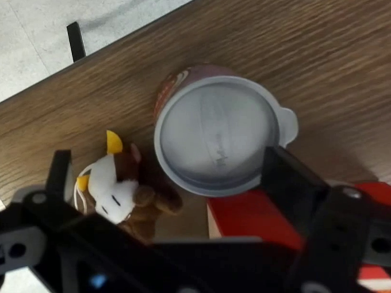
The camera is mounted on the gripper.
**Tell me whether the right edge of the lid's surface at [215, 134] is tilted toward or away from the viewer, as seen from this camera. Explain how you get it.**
Normal (right, down, forward): [0.11, 0.31, -0.95]
Result: away from the viewer

